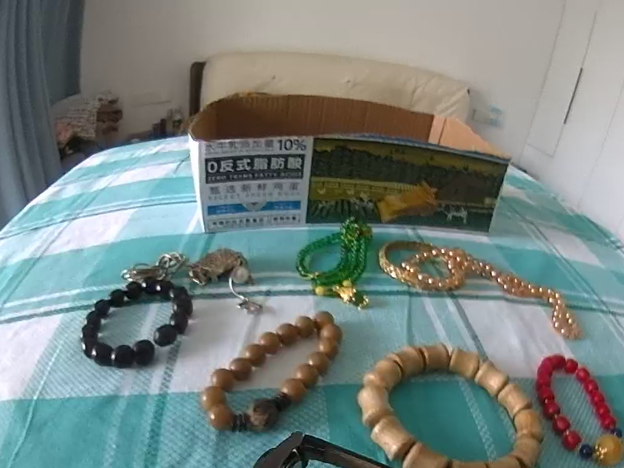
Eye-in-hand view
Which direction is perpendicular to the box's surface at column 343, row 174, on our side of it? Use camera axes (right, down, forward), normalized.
(0.17, 0.46, -0.87)
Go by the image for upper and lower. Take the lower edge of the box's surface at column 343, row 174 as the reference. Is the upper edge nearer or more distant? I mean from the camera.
Nearer
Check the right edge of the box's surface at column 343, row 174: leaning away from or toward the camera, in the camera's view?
Away
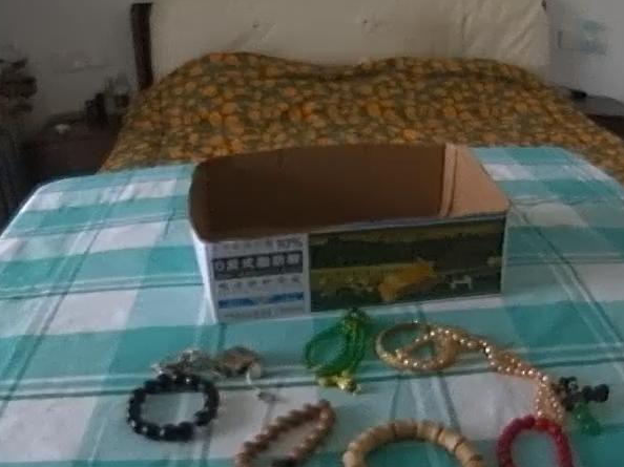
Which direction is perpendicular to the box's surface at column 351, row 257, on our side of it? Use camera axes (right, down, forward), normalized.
(0.15, 0.42, -0.90)
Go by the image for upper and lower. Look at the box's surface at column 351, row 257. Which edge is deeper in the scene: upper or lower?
Lower
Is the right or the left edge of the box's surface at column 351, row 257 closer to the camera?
Left
